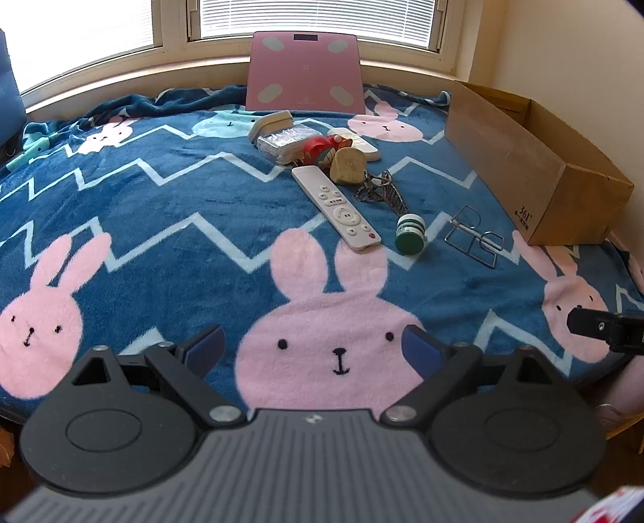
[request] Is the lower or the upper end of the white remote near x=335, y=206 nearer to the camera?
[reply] Lower.
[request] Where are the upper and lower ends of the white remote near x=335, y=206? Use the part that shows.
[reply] x=297, y=164 and x=371, y=250
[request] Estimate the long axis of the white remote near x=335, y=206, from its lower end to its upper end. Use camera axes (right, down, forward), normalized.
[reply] (-0.50, -0.71, 0.49)
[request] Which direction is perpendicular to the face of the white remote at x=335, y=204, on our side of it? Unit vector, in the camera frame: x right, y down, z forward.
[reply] (0.17, -0.63, -0.76)
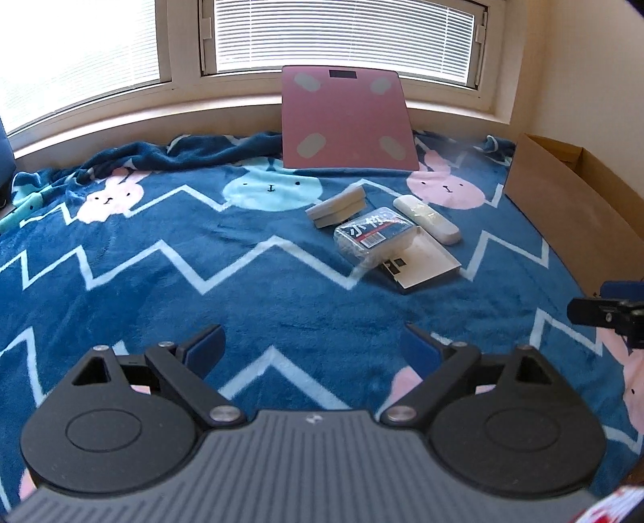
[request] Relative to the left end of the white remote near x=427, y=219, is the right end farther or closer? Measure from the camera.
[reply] Closer.
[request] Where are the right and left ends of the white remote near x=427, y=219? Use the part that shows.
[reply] x=458, y=242 and x=396, y=196
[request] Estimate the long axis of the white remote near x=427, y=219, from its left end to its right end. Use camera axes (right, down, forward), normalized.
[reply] (0.52, 0.59, -0.62)
